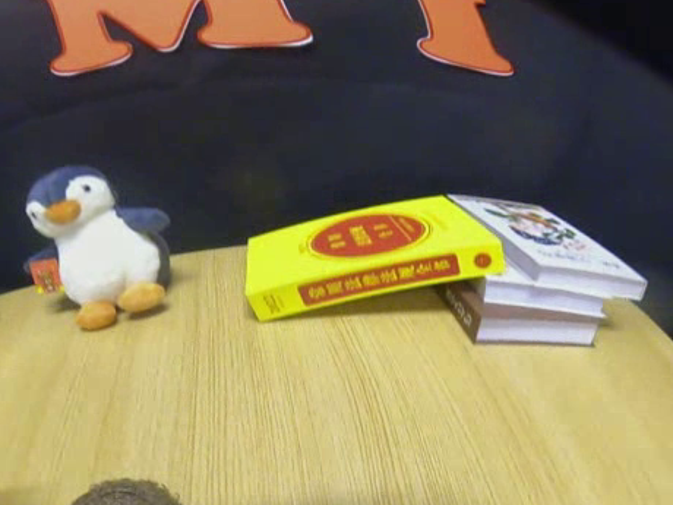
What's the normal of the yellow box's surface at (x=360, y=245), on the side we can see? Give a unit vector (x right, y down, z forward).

(-0.29, -0.86, -0.43)

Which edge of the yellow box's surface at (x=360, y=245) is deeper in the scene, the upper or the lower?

Upper.

